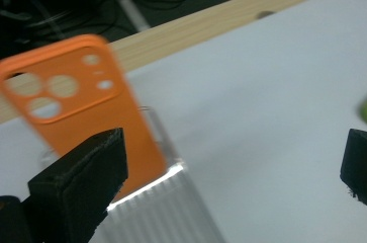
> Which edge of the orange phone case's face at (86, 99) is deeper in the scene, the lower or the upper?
the lower edge
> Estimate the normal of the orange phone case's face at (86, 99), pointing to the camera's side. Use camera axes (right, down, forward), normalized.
[0.37, 0.48, -0.80]
